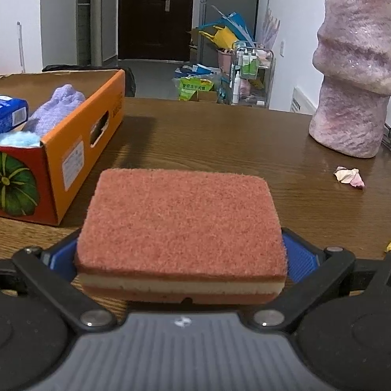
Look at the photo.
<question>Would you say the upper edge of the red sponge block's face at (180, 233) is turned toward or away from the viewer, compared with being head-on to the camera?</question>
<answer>Away.</answer>
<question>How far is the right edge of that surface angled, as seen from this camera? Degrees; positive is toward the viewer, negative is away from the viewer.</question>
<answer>-6</answer>
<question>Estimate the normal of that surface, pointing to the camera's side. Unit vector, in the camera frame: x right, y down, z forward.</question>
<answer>[0.11, -0.71, -0.70]</answer>
